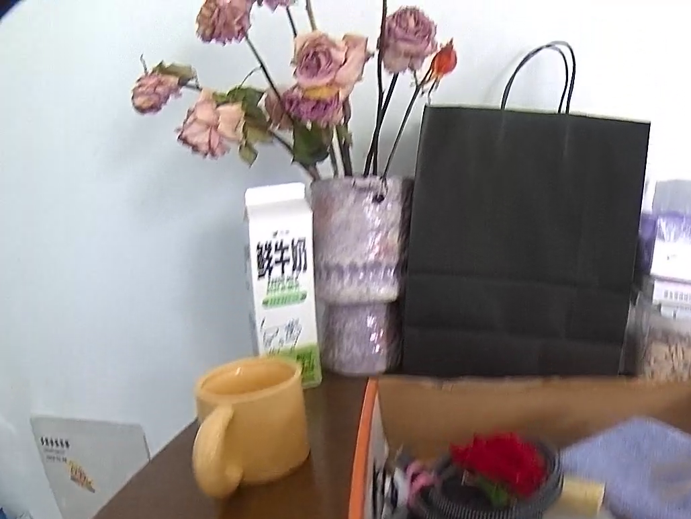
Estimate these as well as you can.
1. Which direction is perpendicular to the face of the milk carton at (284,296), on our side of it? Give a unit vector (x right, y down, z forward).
(0.31, 0.08, -0.95)
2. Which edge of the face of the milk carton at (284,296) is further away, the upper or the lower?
Lower.
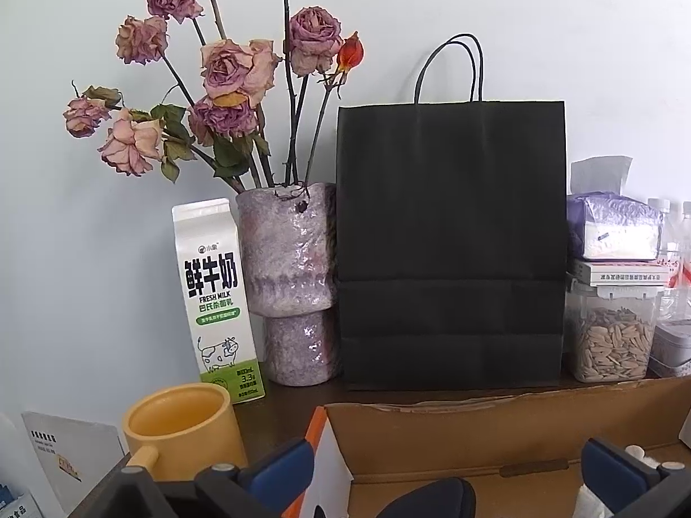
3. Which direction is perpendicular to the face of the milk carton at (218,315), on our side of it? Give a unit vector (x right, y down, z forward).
(0.41, 0.06, -0.91)
